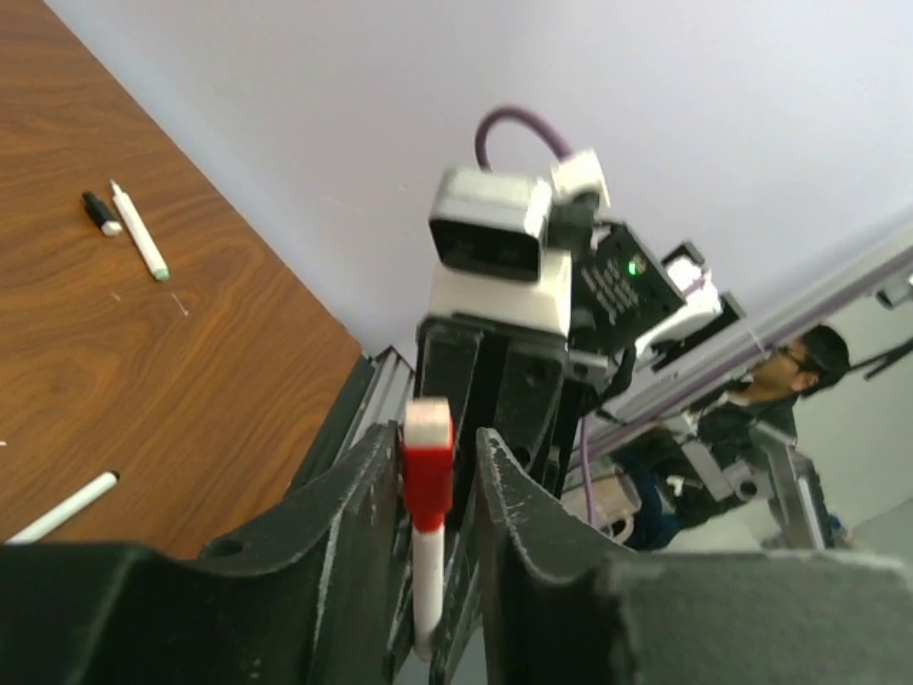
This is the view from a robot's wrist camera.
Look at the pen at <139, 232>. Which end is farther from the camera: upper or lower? the upper end
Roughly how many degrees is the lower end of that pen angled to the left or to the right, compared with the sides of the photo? 28° to the right
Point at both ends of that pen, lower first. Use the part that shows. <165, 280> and <111, 180>
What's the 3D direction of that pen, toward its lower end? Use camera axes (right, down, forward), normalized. [0.54, 0.82, -0.20]
